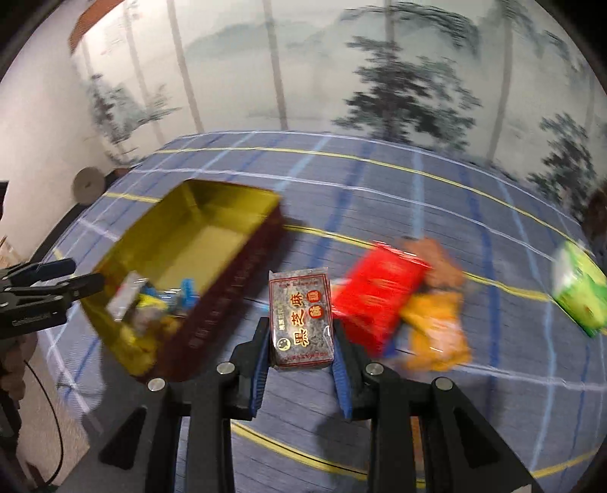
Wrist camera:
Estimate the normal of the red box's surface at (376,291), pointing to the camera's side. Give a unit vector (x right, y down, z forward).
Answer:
x=-0.13, y=-0.70, z=-0.70
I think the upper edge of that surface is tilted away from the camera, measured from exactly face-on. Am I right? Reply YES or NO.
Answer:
YES
